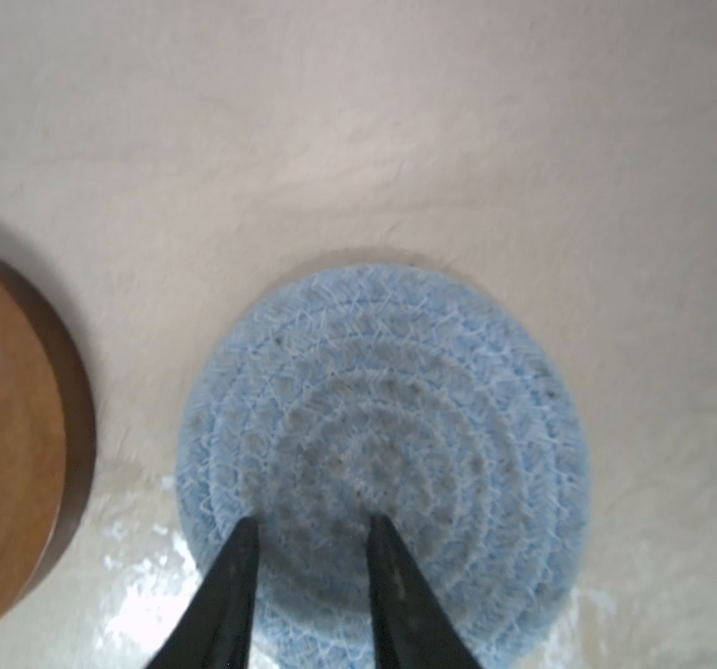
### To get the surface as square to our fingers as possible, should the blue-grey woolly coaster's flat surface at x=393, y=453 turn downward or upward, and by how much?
Turn it downward by 24°

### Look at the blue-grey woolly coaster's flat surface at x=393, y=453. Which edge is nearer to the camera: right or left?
The left edge

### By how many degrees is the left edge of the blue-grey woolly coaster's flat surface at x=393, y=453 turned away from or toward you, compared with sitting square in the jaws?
Away from me by 2°

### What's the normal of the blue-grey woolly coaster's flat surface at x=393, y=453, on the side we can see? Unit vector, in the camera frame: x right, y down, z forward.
x=0.07, y=0.05, z=-1.00

